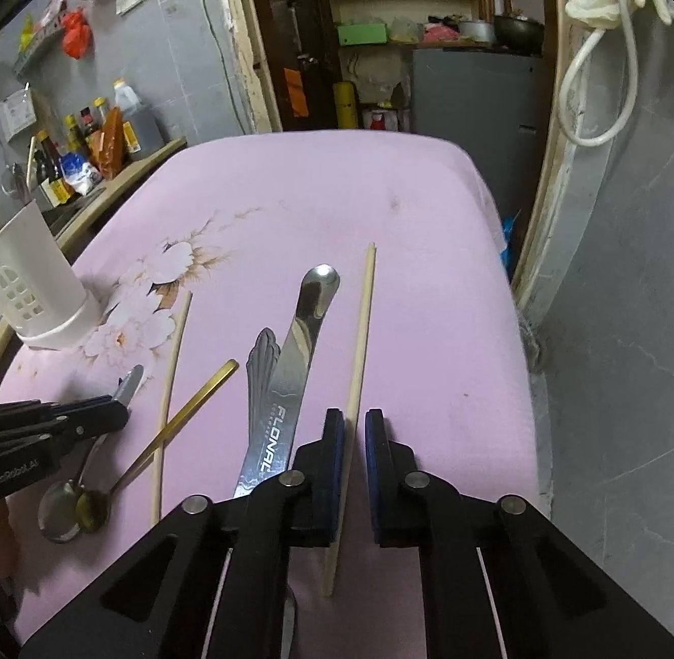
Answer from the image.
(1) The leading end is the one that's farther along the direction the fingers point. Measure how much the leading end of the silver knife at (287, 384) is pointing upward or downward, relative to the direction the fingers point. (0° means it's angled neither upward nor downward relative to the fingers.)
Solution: up by 41°
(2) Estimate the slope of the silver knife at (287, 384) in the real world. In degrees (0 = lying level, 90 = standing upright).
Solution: 1°
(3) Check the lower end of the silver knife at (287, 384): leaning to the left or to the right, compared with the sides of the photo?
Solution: left
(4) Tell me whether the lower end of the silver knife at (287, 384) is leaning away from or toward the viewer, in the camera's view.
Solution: toward
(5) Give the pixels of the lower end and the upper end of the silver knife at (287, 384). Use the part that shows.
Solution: (254, 503) and (326, 264)
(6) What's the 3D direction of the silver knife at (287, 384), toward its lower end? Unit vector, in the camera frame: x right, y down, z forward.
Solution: x=-0.20, y=0.80, z=-0.57
